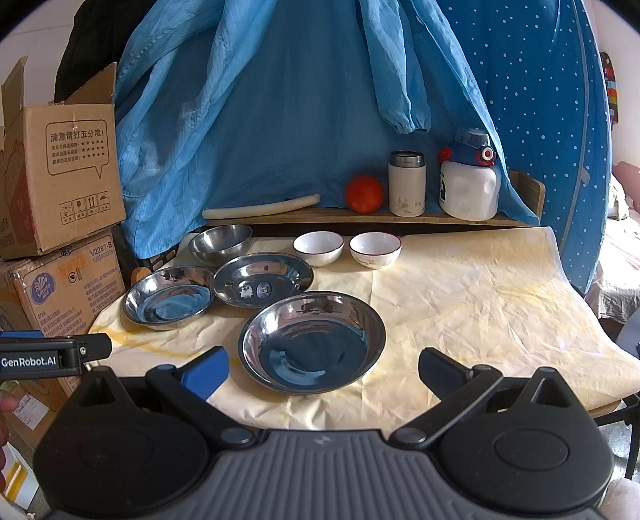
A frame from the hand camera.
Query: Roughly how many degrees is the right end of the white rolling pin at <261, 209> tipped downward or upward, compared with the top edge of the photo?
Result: Up by 7 degrees
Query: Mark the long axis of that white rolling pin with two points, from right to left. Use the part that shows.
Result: <320, 202> and <202, 218>
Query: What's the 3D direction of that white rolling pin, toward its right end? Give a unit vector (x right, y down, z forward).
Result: (0.99, -0.09, -0.06)
